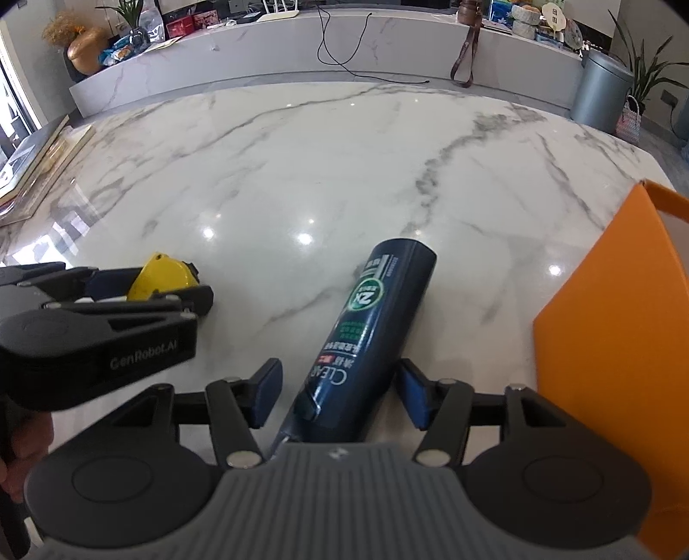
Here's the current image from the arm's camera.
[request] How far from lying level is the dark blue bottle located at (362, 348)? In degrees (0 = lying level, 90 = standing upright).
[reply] 3 deg.
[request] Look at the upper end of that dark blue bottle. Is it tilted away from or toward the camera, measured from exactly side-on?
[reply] Away from the camera.
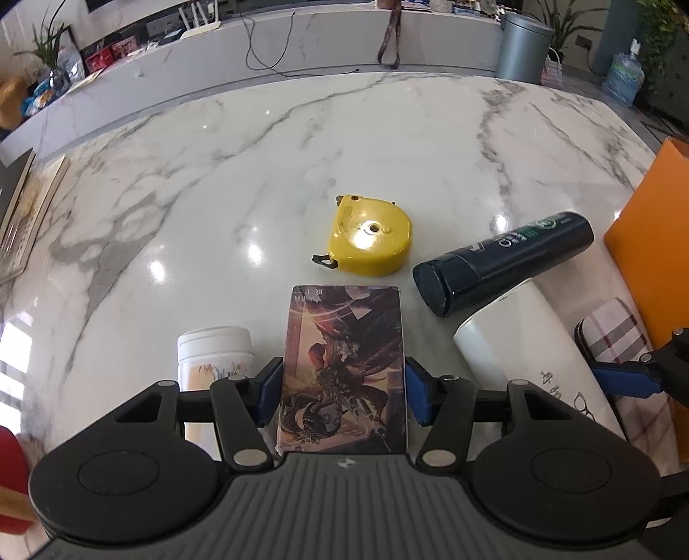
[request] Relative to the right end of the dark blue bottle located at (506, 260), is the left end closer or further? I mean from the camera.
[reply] Closer.
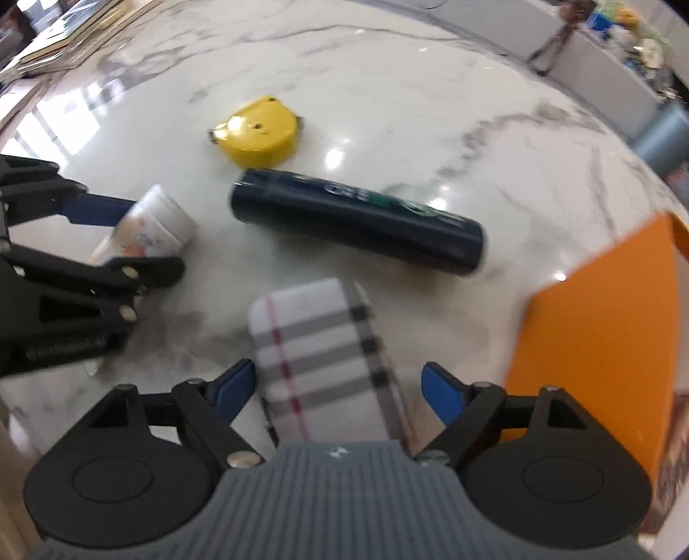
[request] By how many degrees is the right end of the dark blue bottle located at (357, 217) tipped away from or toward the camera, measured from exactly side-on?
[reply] 2 deg away from the camera.
